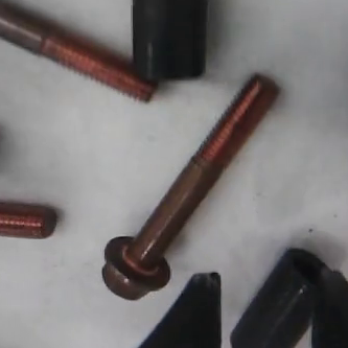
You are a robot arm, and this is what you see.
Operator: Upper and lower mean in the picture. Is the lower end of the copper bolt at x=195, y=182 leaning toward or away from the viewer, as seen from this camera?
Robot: Away from the viewer.
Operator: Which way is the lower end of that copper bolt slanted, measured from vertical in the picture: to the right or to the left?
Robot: To the left.
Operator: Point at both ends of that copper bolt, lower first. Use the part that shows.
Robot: x=115, y=293 and x=269, y=79
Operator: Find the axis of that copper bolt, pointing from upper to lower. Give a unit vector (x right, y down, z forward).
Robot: x=-0.51, y=0.75, z=0.43
